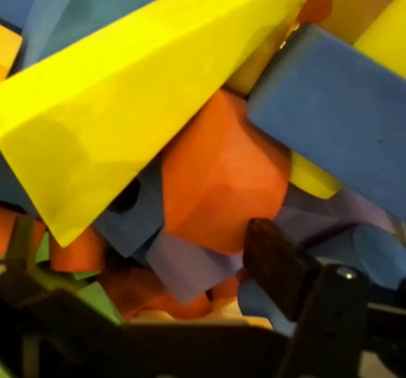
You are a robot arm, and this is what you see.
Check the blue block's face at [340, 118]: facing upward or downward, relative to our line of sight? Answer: Down.
